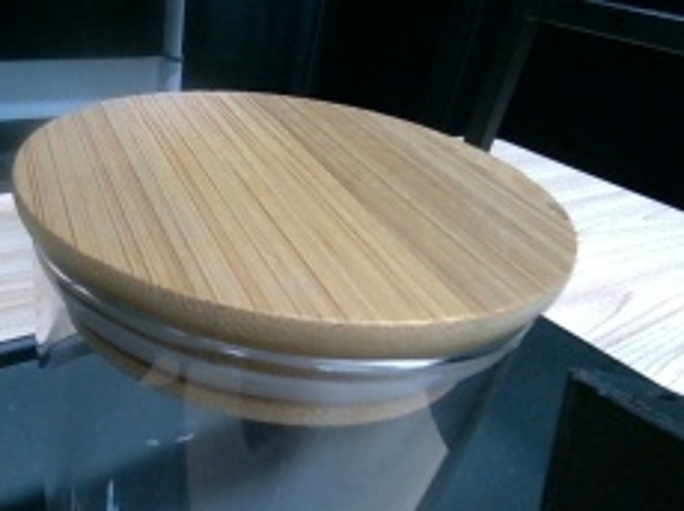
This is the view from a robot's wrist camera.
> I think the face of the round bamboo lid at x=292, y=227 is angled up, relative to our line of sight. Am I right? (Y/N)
Y
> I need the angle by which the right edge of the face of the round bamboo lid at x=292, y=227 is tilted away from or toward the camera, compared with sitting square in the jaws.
Away by 5 degrees.
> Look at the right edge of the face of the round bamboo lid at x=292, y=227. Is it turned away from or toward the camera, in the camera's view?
Away.
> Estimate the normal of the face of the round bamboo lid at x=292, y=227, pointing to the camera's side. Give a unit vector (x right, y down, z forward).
x=0.23, y=-0.86, z=-0.46
